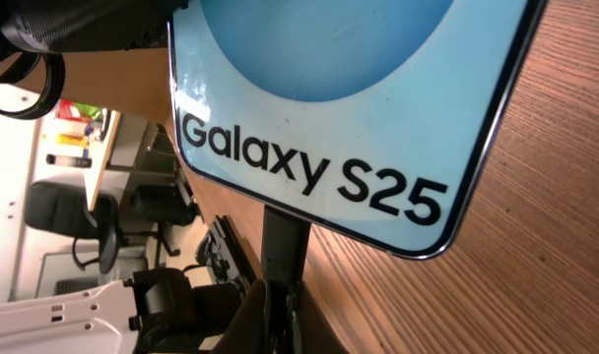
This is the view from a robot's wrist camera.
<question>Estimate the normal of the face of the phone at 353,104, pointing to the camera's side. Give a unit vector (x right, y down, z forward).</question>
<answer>[-0.47, 0.30, -0.83]</answer>
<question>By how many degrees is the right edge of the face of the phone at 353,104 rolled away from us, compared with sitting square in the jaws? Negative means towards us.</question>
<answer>-31</answer>
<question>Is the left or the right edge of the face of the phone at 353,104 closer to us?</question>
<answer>the right edge</answer>
